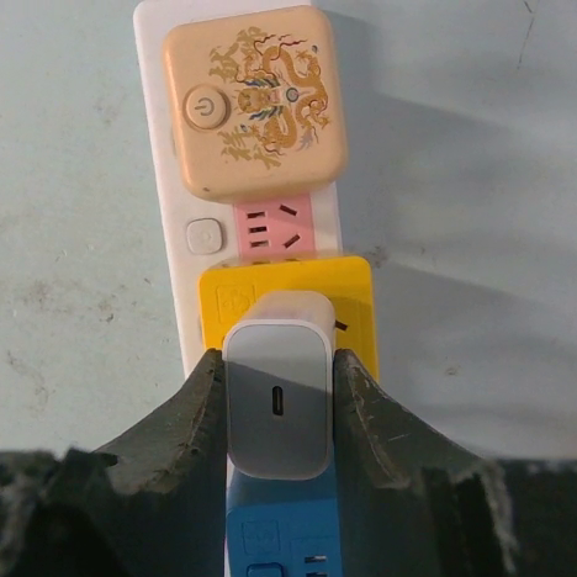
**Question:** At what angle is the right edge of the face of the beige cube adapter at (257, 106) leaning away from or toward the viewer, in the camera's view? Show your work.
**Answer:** Normal (right, down, forward): (0.00, 0.12, -0.99)
Result: Toward by 3°.

